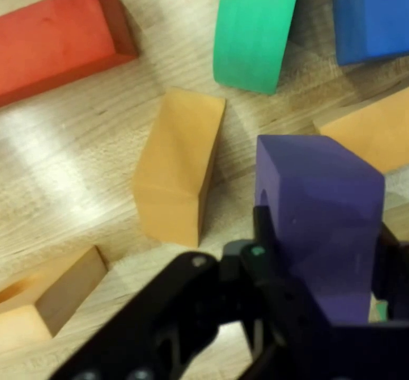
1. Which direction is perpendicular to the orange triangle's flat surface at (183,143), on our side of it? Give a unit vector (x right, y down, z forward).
(-0.01, -0.45, -0.89)
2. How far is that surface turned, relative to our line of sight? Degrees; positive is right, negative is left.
-4
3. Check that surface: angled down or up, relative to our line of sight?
Up
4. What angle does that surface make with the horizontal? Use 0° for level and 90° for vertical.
41°
